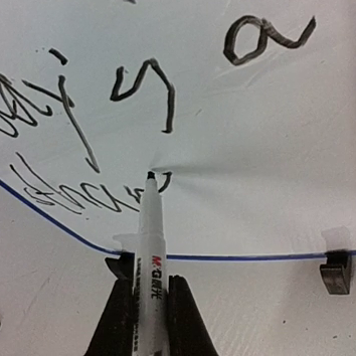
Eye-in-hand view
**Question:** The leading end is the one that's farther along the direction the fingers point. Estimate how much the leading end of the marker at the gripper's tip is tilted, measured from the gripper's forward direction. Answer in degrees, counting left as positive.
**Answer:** 0

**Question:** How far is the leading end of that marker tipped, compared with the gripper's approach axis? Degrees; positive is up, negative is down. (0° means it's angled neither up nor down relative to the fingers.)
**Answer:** -1

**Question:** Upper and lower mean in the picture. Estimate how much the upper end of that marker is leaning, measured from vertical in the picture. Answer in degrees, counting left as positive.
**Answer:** 0

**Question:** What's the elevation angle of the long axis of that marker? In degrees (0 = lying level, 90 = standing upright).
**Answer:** 27°

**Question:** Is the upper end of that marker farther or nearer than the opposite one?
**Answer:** Farther

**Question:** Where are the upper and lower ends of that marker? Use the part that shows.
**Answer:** 151,172 and 150,355

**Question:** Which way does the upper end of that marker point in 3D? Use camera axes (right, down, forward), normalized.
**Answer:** x=-0.07, y=-0.57, z=0.82

